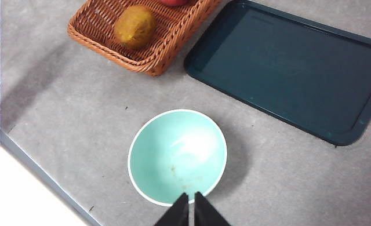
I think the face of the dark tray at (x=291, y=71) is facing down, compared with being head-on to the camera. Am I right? no
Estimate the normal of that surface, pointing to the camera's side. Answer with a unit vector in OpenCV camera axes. [-0.24, -0.46, -0.85]
